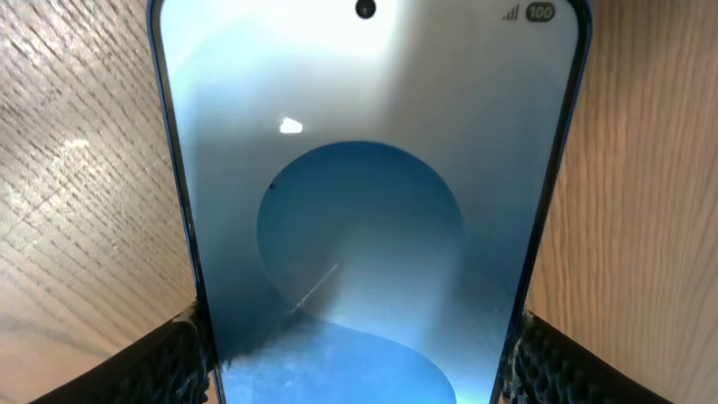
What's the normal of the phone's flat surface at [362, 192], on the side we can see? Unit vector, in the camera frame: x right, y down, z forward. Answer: [-0.06, 0.38, -0.92]
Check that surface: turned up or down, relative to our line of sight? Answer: down
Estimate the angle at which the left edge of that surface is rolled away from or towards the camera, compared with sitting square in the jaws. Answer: 3° away from the camera
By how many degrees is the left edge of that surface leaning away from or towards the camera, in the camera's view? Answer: 3° away from the camera
